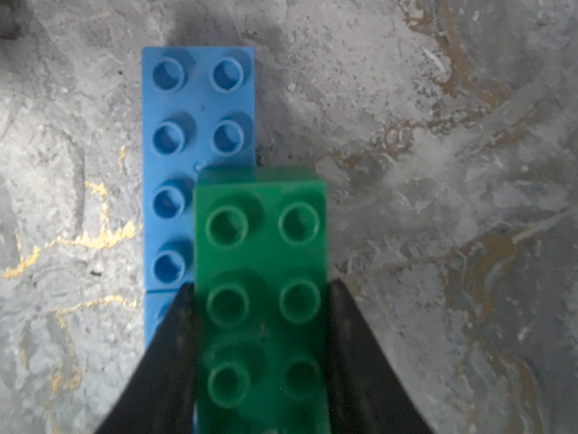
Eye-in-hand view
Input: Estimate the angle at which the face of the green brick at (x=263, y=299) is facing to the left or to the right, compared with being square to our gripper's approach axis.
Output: 8° to the right.
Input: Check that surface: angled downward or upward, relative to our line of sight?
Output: Downward.
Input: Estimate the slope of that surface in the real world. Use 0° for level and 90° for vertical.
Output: 4°.
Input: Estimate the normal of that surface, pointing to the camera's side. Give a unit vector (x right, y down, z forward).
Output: x=0.17, y=0.27, z=-0.95
